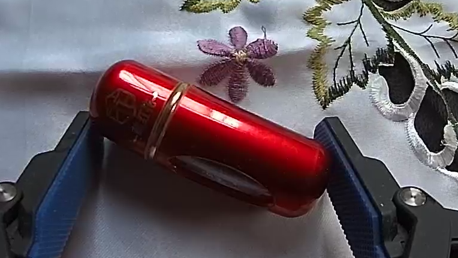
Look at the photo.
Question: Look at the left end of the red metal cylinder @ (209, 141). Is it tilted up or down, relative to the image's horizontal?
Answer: up

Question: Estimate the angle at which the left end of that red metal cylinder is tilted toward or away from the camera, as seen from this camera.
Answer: 3 deg toward the camera

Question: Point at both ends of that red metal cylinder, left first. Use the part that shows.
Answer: (96, 85) and (324, 189)

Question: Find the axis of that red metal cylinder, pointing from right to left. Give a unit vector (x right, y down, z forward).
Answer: x=-0.91, y=-0.41, z=-0.08

